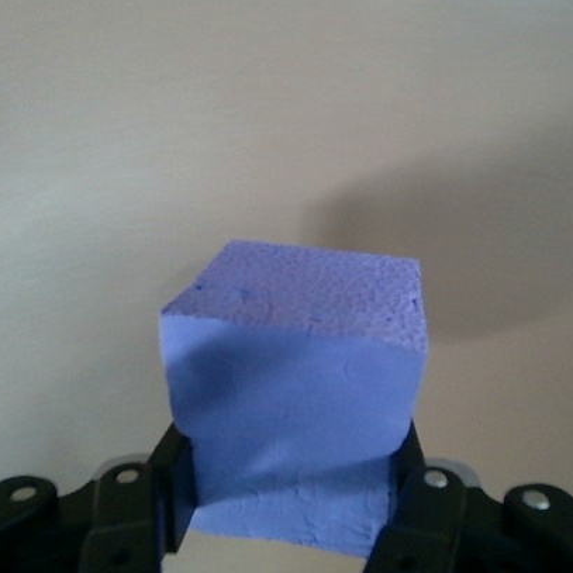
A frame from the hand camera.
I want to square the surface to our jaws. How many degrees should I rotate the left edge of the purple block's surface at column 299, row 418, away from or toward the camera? Turn it toward the camera by 8°
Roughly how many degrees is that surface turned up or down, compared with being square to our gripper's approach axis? Down by 13°
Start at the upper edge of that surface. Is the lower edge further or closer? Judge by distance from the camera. Further
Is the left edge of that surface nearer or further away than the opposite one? Further away
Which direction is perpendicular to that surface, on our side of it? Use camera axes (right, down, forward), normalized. x=-0.21, y=0.39, z=-0.90
